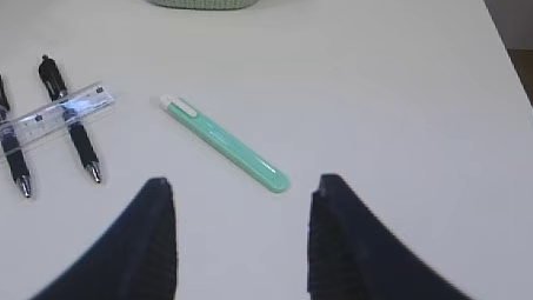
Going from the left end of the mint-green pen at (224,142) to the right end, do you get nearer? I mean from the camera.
yes
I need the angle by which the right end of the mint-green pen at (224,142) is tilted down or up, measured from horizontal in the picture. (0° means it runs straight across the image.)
36 degrees down
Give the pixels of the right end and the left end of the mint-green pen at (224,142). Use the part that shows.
(287,188) and (162,96)
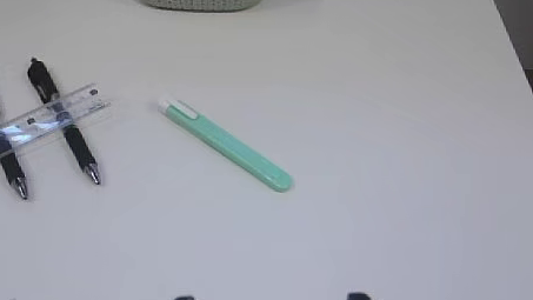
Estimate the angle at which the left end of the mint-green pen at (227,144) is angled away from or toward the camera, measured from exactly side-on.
24 degrees away
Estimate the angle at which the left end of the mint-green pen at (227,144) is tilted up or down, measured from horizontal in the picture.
34 degrees up
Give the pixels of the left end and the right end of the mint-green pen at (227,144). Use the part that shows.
(160,99) and (290,188)
